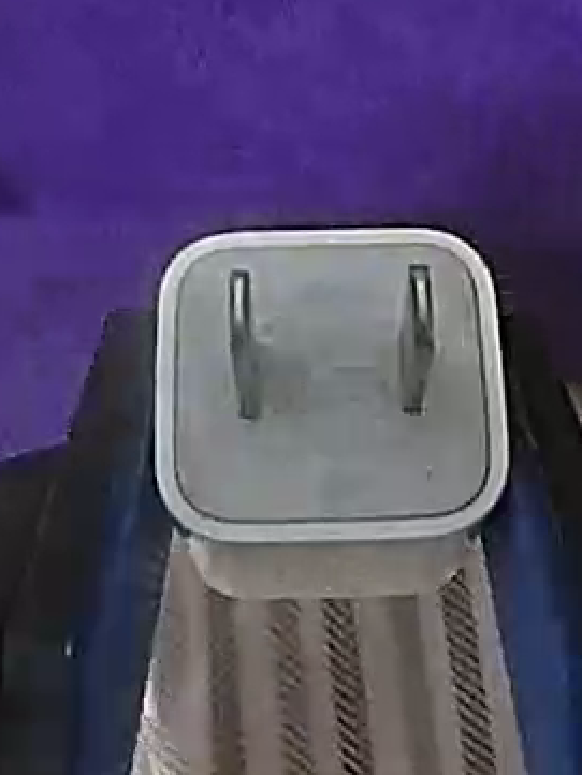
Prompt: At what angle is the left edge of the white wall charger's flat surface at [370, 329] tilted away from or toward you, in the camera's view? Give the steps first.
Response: Normal (right, down, forward): (0.01, -0.32, -0.95)
Result: toward by 4 deg

